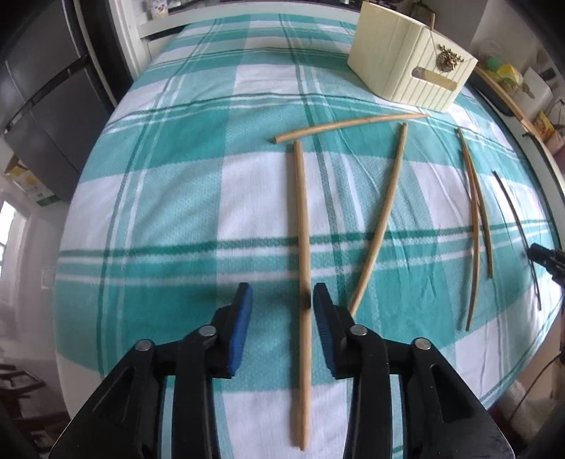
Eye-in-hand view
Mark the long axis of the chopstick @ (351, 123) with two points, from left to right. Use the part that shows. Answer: (274, 139) and (428, 115)
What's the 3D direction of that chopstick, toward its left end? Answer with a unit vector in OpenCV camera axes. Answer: [-0.91, 0.36, -0.21]
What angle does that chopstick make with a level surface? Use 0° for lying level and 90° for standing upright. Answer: 0 degrees
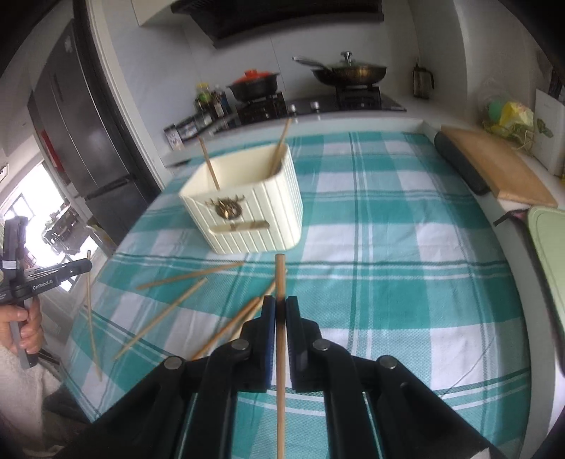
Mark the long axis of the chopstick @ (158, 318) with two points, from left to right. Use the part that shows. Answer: (113, 359) and (206, 278)
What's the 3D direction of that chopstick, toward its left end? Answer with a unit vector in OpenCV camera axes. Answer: [-0.71, 0.58, -0.40]
